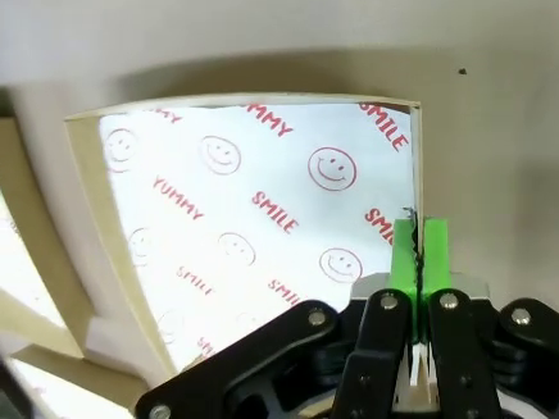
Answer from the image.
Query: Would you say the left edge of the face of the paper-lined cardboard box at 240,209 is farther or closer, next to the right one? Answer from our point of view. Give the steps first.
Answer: Normal (right, down, forward): [-0.32, 0.51, -0.80]
Result: farther
